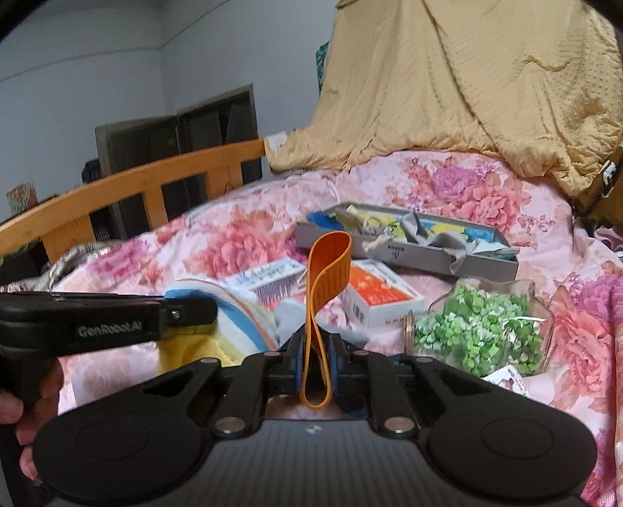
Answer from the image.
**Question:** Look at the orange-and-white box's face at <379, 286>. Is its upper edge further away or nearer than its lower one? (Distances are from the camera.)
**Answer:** Further away.

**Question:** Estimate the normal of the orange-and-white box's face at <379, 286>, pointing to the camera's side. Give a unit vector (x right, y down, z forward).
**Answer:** (0.04, -0.93, -0.36)

